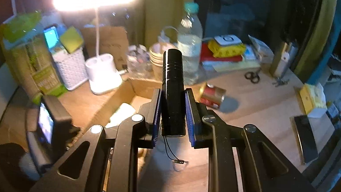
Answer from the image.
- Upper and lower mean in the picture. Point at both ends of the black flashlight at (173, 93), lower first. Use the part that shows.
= (173, 136) and (172, 48)
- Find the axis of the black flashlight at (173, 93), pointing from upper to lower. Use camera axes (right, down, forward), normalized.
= [0.00, 0.94, -0.34]
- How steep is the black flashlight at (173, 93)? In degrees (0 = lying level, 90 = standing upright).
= 20 degrees
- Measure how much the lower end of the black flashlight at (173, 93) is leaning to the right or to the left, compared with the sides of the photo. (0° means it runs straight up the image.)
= right by 1 degree
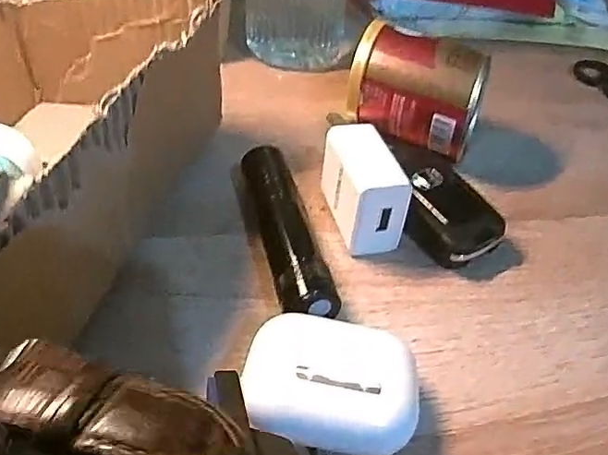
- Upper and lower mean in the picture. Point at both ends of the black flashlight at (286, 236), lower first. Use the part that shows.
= (317, 325) and (252, 147)
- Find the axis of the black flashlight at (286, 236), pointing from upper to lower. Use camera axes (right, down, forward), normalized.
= [0.27, 0.65, -0.71]
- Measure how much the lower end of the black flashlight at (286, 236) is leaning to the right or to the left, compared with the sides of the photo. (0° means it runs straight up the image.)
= right by 20 degrees
